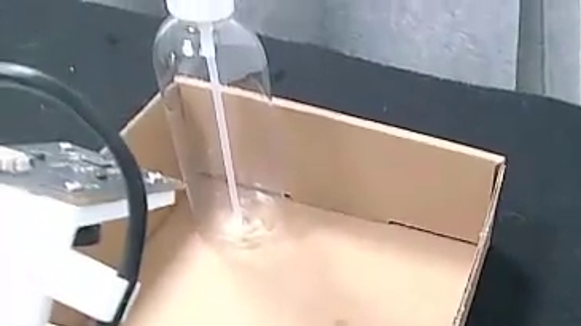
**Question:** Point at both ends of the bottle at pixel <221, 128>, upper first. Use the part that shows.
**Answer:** <201, 0> and <239, 244>

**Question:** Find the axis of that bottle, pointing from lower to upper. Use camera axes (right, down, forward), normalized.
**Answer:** [-0.03, -0.83, -0.55]

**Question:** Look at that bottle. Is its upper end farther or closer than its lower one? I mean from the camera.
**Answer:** Closer.

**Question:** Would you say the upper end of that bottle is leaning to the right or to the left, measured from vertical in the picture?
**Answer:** Left.

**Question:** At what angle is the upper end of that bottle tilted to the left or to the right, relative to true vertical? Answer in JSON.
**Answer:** {"direction": "right", "degrees": 4}

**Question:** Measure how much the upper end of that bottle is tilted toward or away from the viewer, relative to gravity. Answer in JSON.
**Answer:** {"direction": "away", "degrees": 5}

